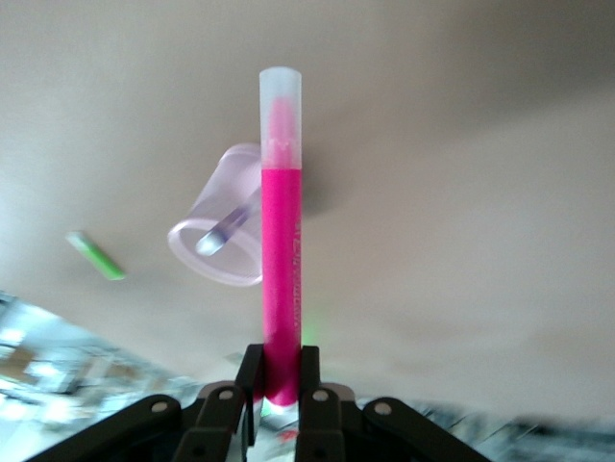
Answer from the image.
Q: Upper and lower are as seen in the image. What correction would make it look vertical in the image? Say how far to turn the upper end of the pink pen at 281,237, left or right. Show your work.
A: Ends: upper 281,67; lower 281,408
Result: 0 degrees.
